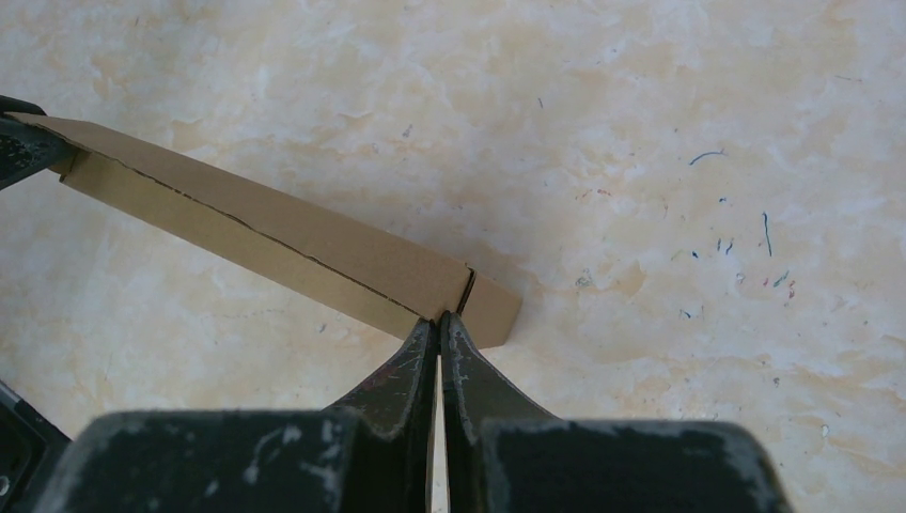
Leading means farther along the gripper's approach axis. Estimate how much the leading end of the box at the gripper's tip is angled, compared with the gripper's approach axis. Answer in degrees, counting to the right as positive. -65
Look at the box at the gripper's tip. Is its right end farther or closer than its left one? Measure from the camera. closer
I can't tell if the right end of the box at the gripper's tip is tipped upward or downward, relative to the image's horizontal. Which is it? down
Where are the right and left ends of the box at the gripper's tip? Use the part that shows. <512, 325> and <0, 129>
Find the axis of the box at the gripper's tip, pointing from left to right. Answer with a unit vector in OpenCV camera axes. x=0.91, y=0.32, z=-0.28
